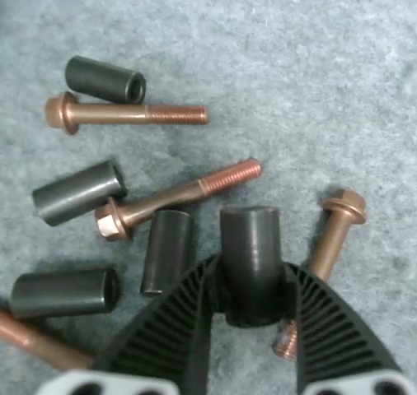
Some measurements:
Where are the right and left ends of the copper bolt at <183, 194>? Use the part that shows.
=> <261, 165> and <97, 227>
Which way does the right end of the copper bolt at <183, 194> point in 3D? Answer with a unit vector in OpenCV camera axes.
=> x=0.92, y=-0.37, z=0.12
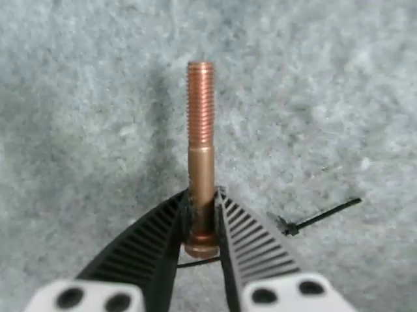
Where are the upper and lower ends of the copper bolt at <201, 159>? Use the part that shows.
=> <200, 62> and <201, 258>
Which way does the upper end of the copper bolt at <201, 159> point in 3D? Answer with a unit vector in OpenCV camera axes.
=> x=0.00, y=-0.94, z=-0.35
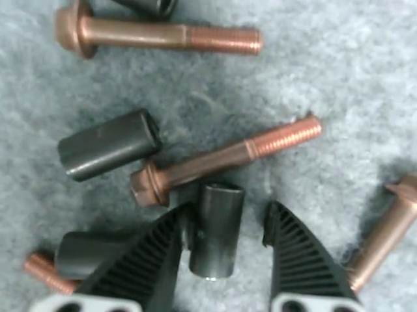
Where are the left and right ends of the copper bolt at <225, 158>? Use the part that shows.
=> <132, 191> and <320, 124>
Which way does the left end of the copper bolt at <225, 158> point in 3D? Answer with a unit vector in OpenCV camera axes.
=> x=-0.94, y=0.34, z=0.04
